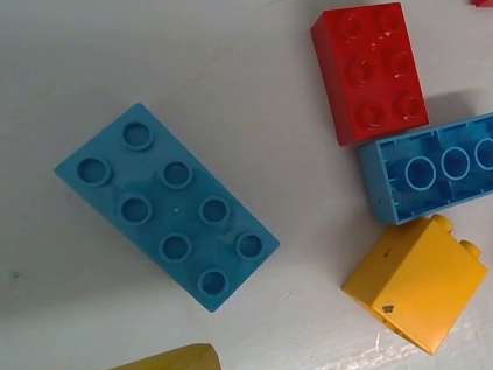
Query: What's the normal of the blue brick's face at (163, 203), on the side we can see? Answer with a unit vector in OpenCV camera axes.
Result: [0.16, -0.09, -0.98]
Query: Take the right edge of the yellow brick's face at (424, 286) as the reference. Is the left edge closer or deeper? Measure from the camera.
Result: Closer.
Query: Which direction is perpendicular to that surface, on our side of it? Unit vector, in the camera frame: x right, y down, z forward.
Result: [0.11, -0.03, -0.99]
